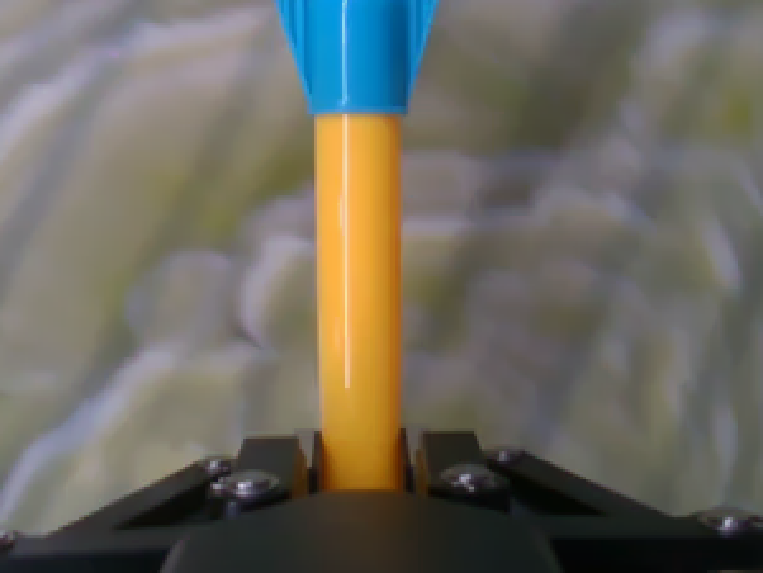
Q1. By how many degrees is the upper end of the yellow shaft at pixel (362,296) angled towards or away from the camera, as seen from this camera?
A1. 8 deg towards

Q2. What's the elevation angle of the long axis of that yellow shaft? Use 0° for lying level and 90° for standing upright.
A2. 3 deg

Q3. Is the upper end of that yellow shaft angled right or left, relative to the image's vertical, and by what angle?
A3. 0 deg

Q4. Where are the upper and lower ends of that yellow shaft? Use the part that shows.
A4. (363,114) and (361,488)

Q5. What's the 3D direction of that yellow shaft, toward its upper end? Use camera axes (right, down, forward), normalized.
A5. x=0.01, y=-0.99, z=-0.12

